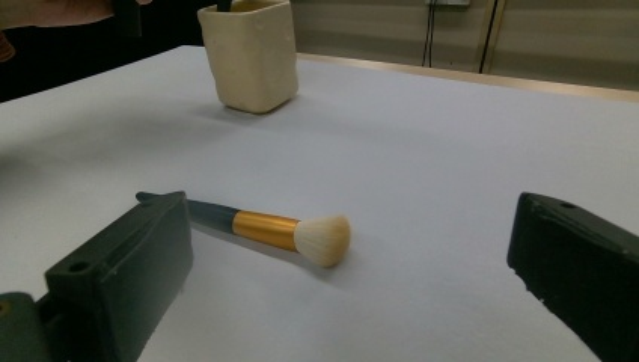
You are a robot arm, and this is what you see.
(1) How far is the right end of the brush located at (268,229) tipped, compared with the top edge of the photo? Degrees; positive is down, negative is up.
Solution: 13
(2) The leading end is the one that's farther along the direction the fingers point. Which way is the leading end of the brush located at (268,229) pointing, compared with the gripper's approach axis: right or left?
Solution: left
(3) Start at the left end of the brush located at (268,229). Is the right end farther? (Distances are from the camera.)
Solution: no
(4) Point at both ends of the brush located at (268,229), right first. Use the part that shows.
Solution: (348,248) and (185,209)
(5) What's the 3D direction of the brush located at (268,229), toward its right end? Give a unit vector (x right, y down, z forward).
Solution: x=0.88, y=0.12, z=-0.46
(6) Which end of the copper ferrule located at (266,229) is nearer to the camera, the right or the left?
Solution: right
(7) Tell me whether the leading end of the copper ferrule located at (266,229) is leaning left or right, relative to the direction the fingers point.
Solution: left
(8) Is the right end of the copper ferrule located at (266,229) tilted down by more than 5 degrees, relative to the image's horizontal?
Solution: yes
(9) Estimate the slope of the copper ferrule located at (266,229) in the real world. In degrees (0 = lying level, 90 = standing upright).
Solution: 2 degrees
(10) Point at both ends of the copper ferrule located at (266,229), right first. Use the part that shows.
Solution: (299,236) and (233,221)
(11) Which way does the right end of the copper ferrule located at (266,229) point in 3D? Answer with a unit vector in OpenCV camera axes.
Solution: x=0.92, y=0.15, z=-0.37
